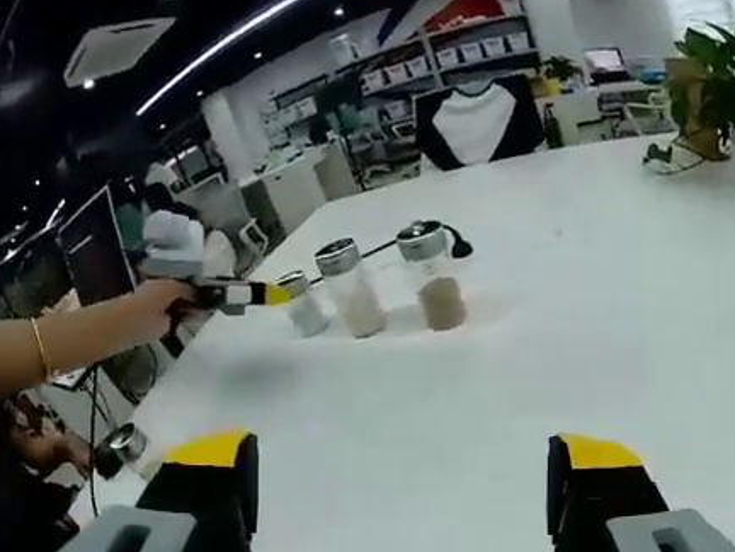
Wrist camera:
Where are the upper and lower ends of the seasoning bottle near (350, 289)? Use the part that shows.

(331, 242) and (370, 335)

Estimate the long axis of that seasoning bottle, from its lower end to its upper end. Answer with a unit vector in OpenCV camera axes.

(-0.33, -0.86, -0.39)

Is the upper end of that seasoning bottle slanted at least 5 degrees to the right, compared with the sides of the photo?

no

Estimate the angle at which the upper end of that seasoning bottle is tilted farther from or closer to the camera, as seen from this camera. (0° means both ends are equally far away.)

24 degrees closer

